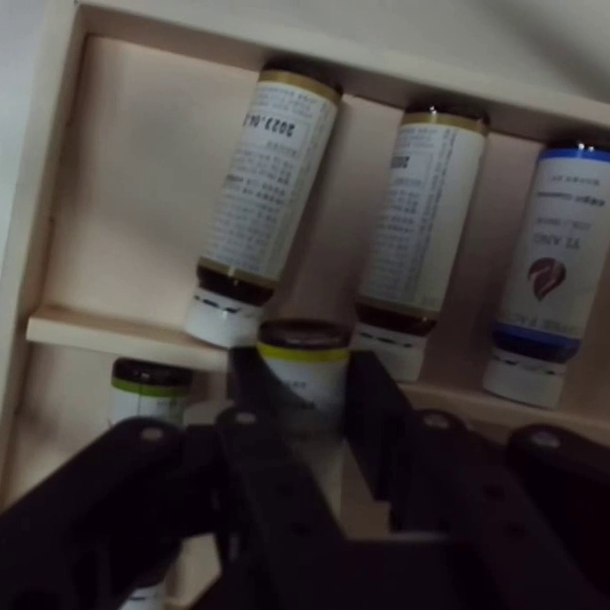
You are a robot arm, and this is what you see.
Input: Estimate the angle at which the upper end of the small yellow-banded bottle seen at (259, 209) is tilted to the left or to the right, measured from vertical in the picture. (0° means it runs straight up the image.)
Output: right by 19 degrees
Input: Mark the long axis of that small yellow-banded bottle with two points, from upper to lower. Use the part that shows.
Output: (308, 63) and (214, 343)
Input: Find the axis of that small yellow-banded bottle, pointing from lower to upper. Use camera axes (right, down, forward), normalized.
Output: x=0.33, y=-0.94, z=-0.08
